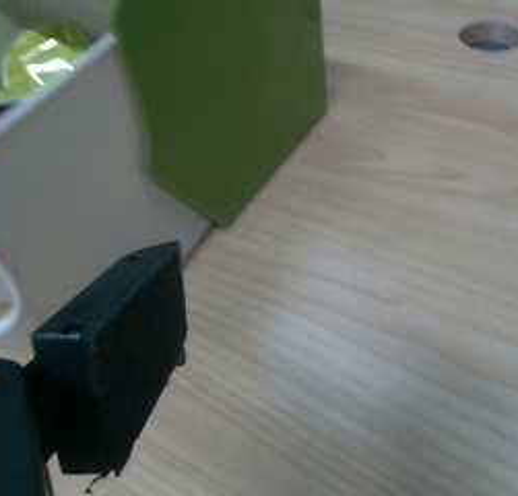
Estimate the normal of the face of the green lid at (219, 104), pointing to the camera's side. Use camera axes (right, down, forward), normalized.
(0.82, 0.33, -0.46)
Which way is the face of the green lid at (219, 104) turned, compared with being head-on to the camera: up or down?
down
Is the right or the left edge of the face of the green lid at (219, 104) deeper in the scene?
right
